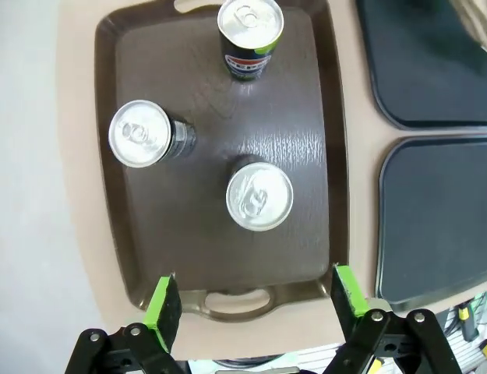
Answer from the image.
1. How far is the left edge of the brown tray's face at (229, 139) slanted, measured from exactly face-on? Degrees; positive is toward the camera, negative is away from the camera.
-2
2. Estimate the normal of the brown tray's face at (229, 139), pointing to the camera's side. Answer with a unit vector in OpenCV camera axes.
x=0.01, y=0.17, z=-0.99
